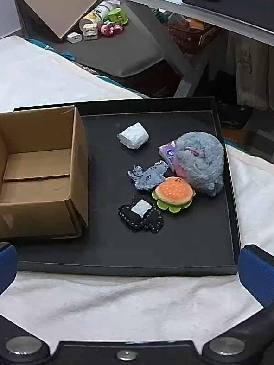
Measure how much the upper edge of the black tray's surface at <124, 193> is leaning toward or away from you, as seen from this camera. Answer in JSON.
{"direction": "away", "degrees": 36}

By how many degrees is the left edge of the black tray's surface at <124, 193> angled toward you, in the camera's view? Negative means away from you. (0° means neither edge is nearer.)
-6

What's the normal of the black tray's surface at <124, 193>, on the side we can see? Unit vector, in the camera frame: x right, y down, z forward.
[-0.06, -0.62, -0.79]

